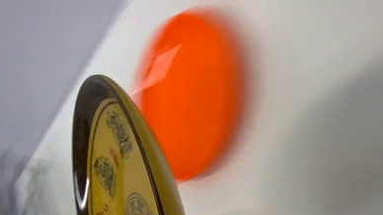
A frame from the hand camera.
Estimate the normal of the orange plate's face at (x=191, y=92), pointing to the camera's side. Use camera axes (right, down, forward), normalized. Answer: x=-0.79, y=-0.12, z=-0.60
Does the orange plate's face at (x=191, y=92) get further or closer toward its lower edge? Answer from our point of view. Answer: closer
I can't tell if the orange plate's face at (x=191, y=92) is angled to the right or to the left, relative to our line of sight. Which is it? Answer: left
